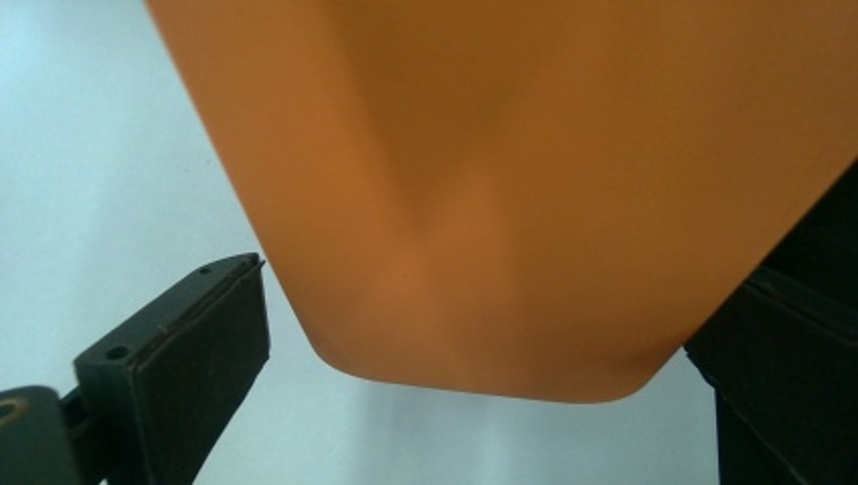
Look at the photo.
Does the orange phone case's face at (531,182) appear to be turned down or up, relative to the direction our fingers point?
down
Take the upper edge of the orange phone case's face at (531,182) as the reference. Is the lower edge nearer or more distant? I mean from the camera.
more distant
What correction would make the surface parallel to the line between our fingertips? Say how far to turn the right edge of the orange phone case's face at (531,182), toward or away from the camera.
turn it away from the camera by 7 degrees
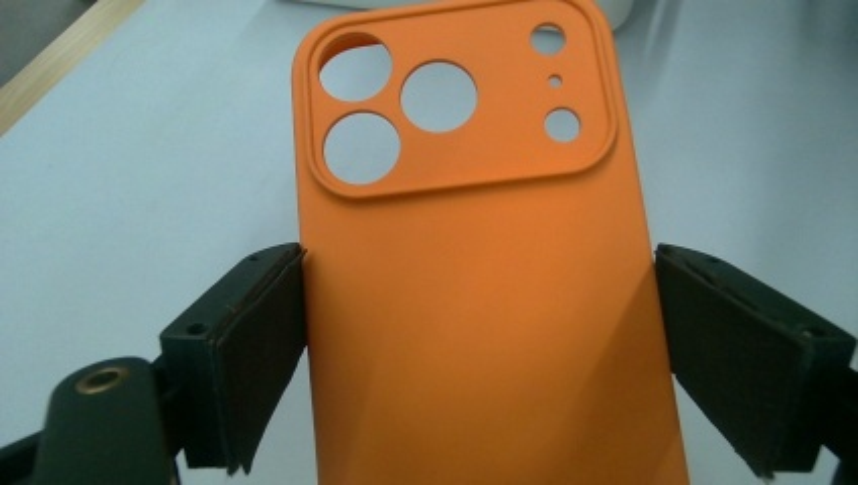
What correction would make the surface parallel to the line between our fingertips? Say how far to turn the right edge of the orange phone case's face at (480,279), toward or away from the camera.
turn it away from the camera by 4 degrees
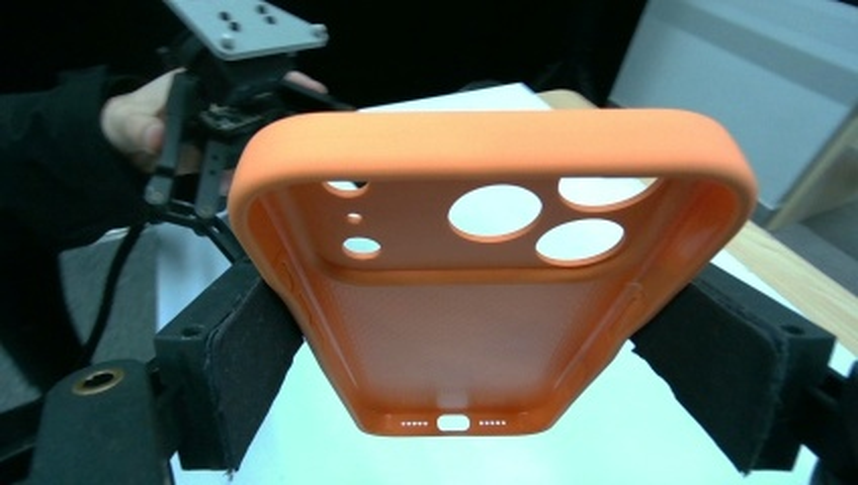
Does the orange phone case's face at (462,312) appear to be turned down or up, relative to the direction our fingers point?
down
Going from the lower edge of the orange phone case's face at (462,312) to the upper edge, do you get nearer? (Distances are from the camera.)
yes
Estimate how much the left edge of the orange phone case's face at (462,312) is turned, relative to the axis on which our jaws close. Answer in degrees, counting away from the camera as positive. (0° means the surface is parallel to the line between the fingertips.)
0
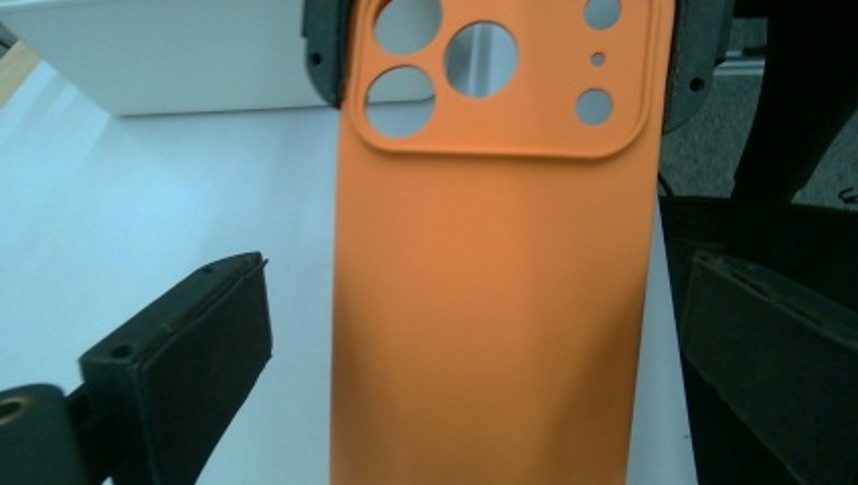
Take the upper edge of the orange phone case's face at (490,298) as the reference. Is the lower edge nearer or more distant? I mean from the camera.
more distant
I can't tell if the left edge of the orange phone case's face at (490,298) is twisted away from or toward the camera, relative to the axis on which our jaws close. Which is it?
away
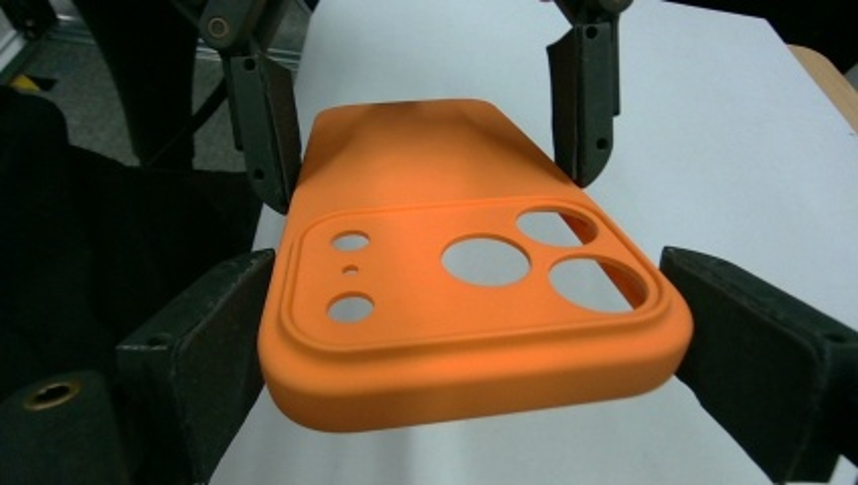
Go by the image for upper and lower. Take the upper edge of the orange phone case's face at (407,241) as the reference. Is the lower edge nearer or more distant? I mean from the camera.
nearer
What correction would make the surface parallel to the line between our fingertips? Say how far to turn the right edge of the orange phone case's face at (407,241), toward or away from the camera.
turn it away from the camera by 1 degree
